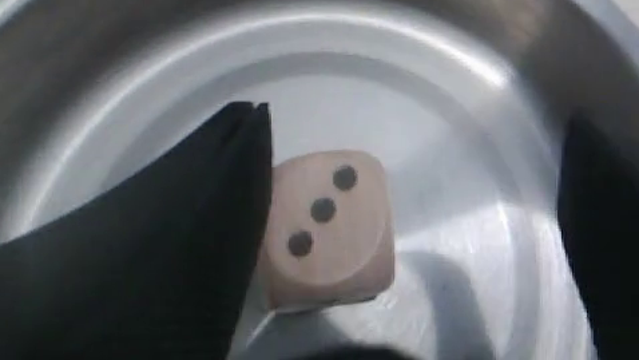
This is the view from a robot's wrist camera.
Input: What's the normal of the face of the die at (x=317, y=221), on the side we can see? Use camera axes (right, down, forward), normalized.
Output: [0.05, -0.22, -0.97]
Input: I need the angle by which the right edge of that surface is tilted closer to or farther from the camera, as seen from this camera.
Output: 3° farther from the camera
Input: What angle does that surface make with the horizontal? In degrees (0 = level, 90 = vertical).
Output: 5°
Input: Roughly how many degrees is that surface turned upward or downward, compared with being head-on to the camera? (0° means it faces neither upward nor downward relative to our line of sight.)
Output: 10° upward
